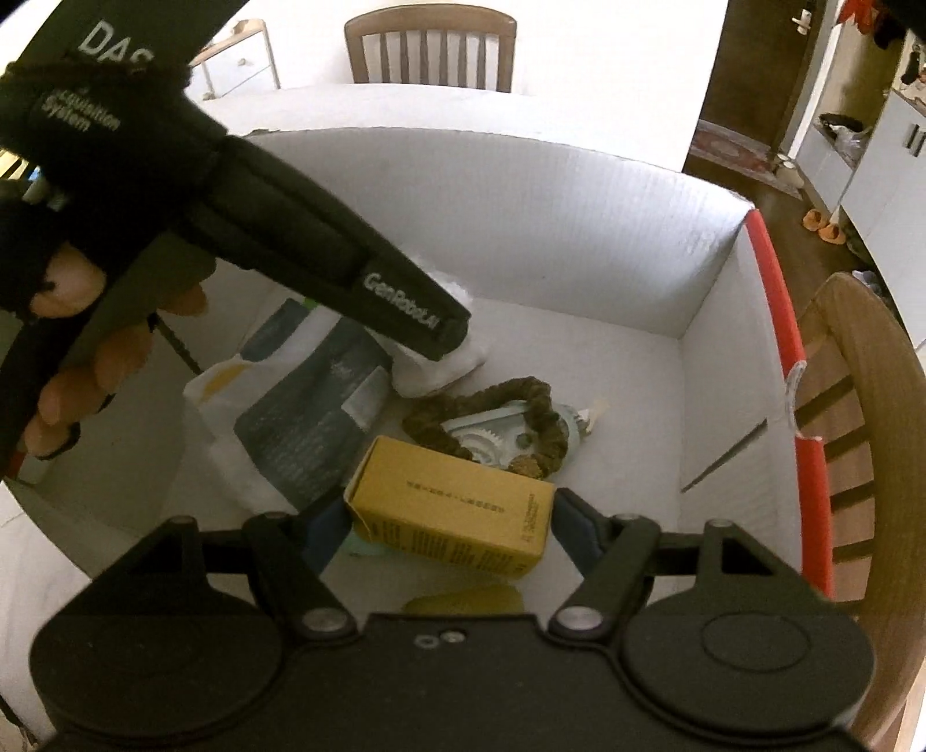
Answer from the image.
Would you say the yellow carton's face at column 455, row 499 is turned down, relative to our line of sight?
no
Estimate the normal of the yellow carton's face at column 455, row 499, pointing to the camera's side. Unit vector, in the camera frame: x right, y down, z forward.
x=0.12, y=-0.63, z=-0.77
